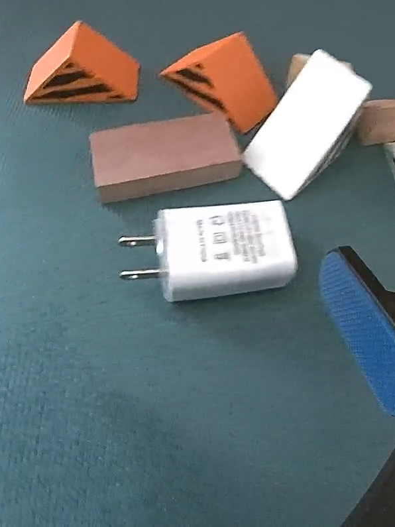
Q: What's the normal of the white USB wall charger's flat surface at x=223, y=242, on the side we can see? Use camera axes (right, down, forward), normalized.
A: [0.10, -0.35, -0.93]
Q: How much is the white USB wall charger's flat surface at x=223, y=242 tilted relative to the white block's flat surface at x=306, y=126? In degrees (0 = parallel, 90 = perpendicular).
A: 45°
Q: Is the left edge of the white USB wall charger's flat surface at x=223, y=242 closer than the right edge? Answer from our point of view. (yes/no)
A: yes
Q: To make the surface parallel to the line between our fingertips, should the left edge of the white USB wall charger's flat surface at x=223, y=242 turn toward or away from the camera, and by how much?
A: 0°
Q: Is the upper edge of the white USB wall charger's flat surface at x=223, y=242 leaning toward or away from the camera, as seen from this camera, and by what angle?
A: away from the camera by 24°
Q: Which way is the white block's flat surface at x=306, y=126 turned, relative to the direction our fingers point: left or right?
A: left
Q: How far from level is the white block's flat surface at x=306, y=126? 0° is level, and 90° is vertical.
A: 45°
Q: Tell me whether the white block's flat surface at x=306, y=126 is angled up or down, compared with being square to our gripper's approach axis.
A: up
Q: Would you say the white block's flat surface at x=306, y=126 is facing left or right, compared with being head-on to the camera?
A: left
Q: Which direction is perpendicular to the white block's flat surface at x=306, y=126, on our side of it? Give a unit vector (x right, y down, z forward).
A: [-0.47, 0.15, -0.87]
